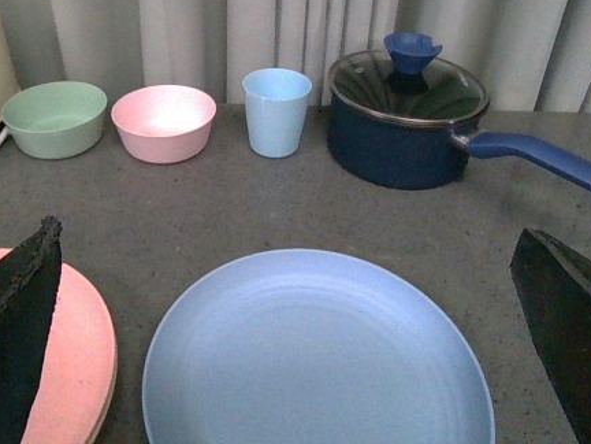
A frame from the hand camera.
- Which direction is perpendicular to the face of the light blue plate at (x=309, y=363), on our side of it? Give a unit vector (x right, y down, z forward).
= (0.08, -0.73, -0.68)
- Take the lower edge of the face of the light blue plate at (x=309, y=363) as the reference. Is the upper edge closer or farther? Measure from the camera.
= Farther
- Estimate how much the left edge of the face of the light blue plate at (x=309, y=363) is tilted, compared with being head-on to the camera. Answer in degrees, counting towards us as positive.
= 7
